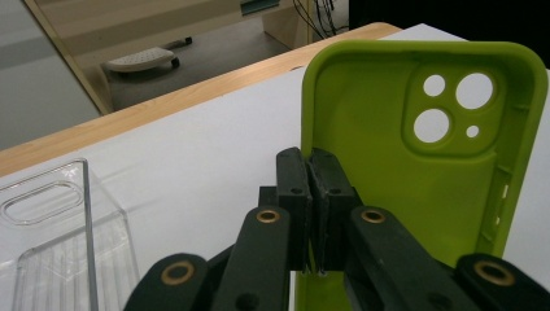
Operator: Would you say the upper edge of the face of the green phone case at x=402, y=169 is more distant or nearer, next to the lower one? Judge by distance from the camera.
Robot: Nearer.
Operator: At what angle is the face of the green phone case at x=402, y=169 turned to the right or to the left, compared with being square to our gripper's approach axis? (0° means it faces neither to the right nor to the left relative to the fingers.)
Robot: 4 degrees left.
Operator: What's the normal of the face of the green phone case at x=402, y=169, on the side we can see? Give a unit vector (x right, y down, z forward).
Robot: x=-0.08, y=0.28, z=-0.96
